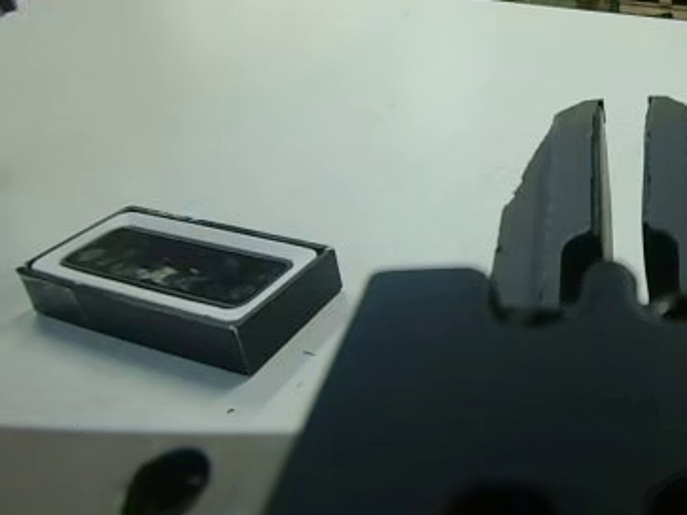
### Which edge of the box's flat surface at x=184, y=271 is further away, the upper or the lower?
upper

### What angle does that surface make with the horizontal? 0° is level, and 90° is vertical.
0°

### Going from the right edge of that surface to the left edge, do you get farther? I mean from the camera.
yes

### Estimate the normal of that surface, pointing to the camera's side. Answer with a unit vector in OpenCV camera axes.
(-0.19, -0.81, -0.55)

